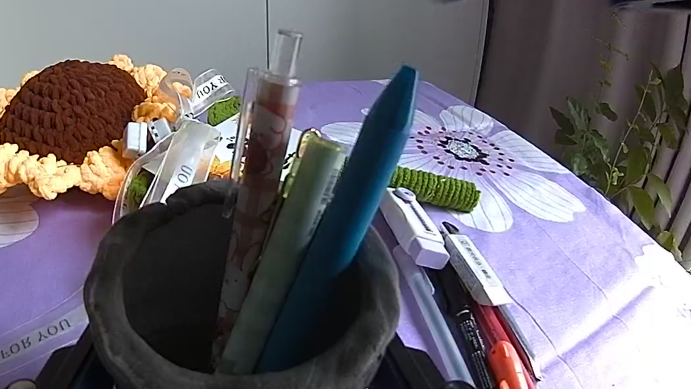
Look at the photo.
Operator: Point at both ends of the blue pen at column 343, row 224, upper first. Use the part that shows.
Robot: column 410, row 67 and column 265, row 376
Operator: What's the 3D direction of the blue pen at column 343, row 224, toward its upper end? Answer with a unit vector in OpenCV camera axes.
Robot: [0.39, -0.87, -0.31]
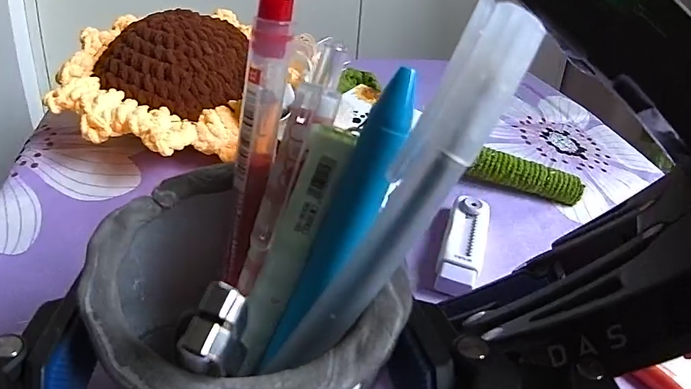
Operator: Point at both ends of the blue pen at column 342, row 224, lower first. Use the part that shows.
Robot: column 259, row 372 and column 414, row 70
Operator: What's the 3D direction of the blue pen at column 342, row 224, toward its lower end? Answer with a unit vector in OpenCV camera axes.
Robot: [-0.42, 0.85, 0.31]
